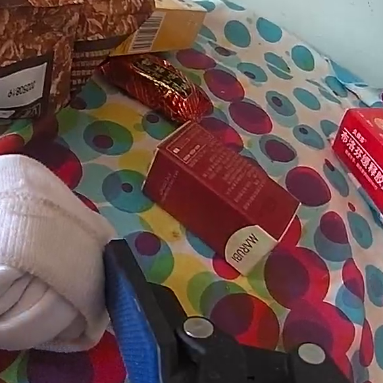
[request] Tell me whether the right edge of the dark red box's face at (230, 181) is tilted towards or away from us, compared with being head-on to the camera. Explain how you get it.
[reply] Normal (right, down, forward): [0.34, -0.58, -0.74]
Result: away from us
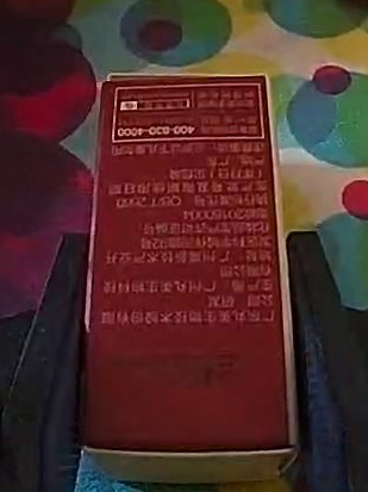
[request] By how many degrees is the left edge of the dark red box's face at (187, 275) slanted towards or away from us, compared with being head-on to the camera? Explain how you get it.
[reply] Normal (right, down, forward): [-0.04, -0.36, -0.93]
Result: away from us by 2 deg
